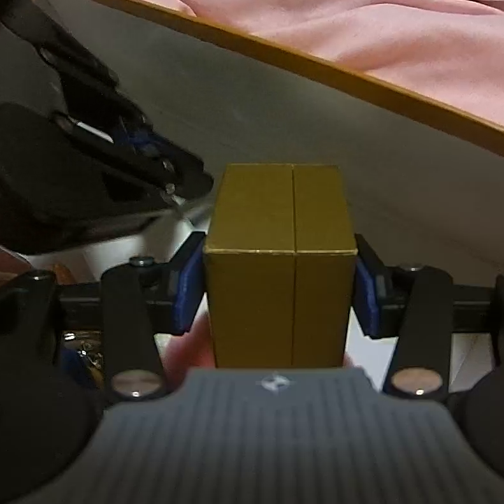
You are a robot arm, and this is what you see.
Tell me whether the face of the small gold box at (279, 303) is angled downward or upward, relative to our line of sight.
Down
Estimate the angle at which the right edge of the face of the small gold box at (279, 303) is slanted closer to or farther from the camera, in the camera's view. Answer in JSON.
{"direction": "closer", "degrees": 1}
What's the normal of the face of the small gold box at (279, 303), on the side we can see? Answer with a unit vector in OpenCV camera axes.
x=-0.07, y=0.58, z=-0.81
